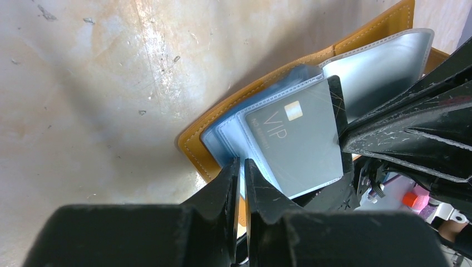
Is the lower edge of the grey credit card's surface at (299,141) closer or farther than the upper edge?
Farther.
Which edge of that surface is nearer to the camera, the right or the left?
The left edge.
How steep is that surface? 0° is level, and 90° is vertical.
31°.
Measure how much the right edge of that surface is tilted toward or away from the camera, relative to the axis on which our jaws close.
Away from the camera by 9°.
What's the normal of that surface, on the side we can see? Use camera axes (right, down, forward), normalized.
(0.14, 0.51, -0.85)
